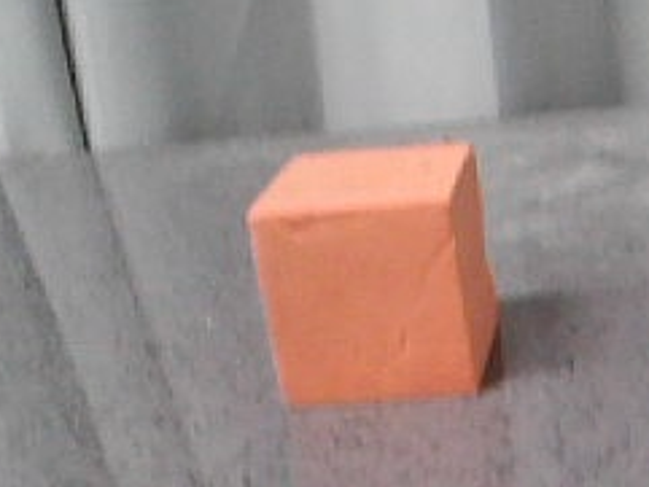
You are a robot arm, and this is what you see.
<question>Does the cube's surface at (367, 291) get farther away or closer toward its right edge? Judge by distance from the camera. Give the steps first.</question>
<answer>Normal (right, down, forward): (-0.22, 0.42, -0.88)
Result: Closer</answer>
